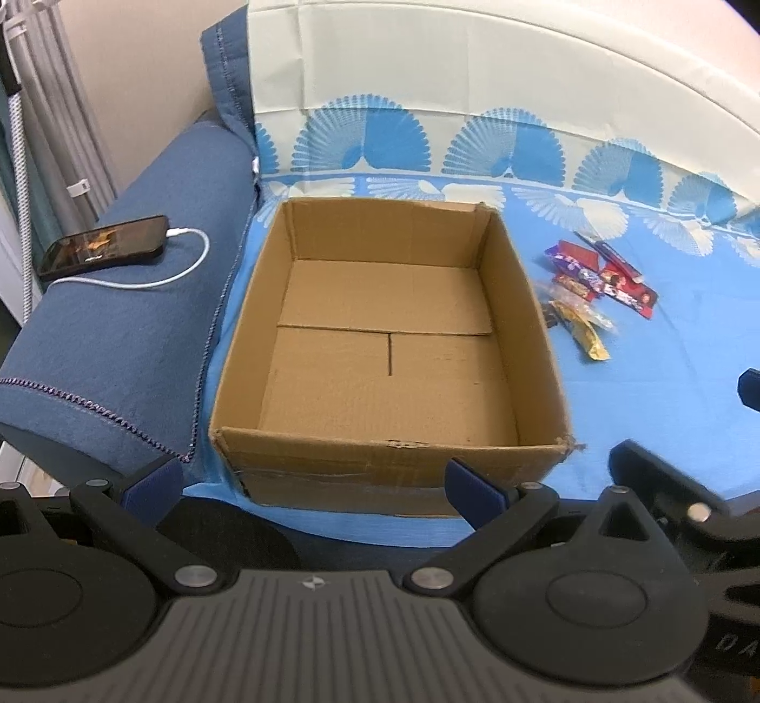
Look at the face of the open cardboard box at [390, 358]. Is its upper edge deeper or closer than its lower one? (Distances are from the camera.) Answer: Deeper.
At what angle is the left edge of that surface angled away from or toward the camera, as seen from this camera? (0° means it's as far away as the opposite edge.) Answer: Toward by 5 deg.
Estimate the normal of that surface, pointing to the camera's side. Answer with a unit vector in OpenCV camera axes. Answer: (0.04, -0.63, -0.77)
